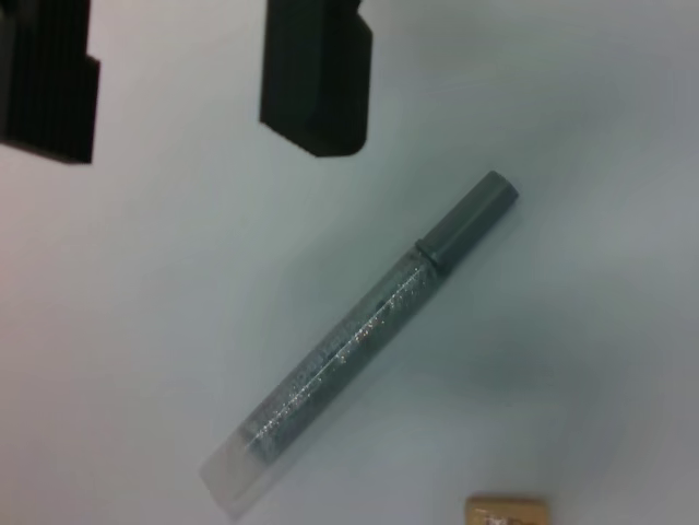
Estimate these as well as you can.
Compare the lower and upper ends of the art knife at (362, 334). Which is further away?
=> lower
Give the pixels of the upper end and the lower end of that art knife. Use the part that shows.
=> (509, 183) and (209, 491)
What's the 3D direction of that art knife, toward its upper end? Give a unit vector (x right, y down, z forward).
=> [0.69, -0.72, -0.07]
